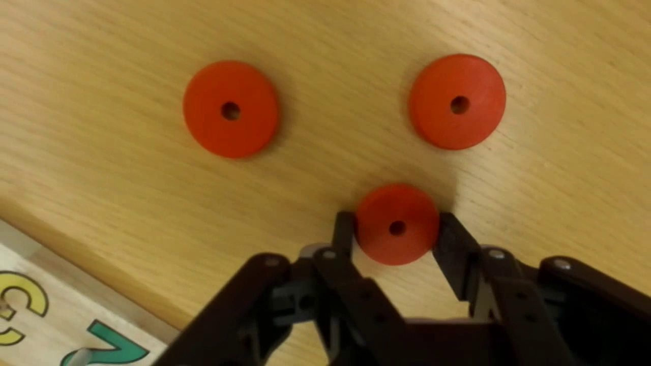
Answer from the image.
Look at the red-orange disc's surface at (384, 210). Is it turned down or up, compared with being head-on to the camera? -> Down
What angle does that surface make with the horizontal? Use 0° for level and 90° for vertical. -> 3 degrees
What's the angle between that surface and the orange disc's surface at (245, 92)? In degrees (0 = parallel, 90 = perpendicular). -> 3 degrees
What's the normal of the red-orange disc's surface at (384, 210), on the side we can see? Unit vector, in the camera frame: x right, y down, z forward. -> (0.00, 0.25, -0.97)
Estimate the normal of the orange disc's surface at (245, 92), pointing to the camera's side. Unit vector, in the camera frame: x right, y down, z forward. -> (0.04, 0.29, -0.96)
